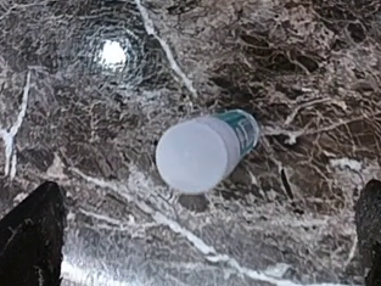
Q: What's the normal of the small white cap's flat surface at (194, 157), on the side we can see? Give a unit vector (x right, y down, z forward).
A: (-0.26, 0.07, -0.96)
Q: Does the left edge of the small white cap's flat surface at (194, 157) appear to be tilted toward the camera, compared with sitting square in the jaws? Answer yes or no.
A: No.
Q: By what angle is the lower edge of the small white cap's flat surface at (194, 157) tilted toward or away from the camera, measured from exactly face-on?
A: Away by 6°.
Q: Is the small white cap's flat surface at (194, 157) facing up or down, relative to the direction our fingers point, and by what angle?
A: Up by 42°.
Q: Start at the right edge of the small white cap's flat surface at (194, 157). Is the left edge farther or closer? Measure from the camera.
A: Farther.
